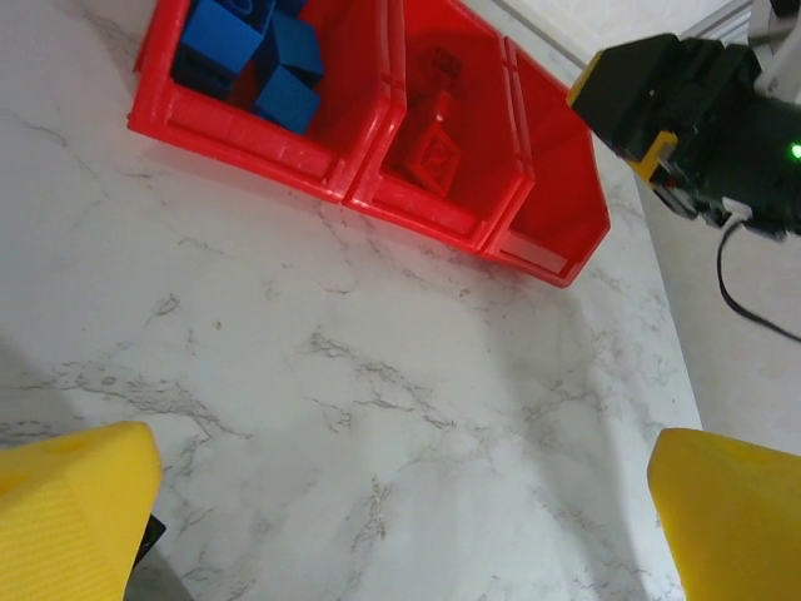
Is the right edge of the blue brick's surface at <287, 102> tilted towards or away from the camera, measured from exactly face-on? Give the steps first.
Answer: Normal (right, down, forward): x=0.61, y=-0.25, z=-0.75
Result: Away from the camera
